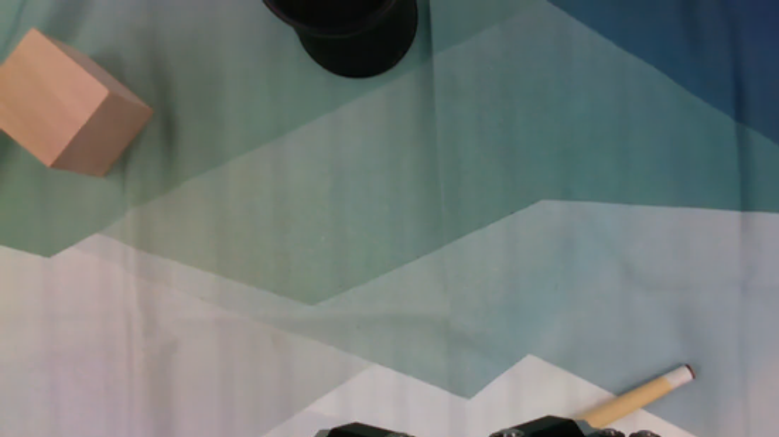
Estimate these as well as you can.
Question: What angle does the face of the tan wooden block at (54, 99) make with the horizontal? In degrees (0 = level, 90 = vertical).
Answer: 1 degree

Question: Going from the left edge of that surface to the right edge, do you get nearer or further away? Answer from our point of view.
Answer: Nearer

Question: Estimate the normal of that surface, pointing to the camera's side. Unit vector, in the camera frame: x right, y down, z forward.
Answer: x=-0.08, y=-0.06, z=-0.99

